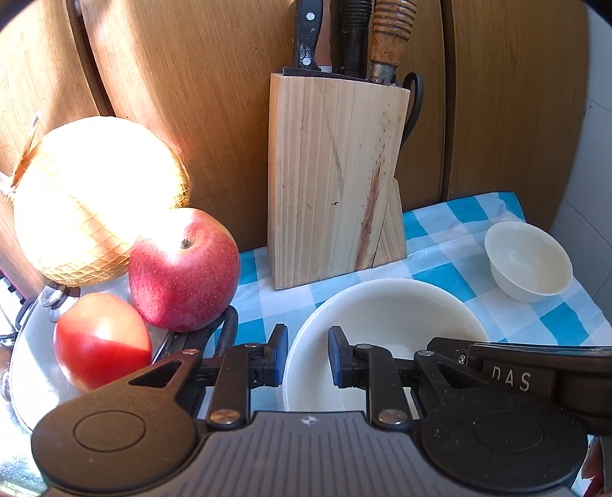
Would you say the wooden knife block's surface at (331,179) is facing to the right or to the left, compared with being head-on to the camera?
Right
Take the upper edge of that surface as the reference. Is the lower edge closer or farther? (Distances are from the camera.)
Farther
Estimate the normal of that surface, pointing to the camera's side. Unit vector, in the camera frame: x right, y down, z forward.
[0.19, 0.61, -0.77]
